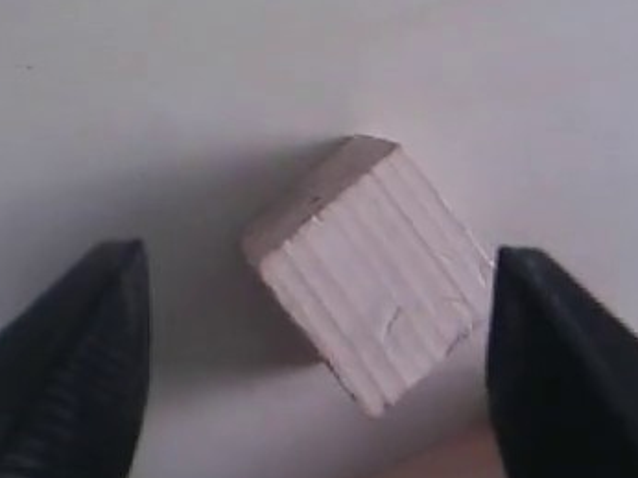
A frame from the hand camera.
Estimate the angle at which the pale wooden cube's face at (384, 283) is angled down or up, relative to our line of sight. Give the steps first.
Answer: Normal (right, down, forward): (0.19, 0.16, -0.97)
Result: 12 degrees down
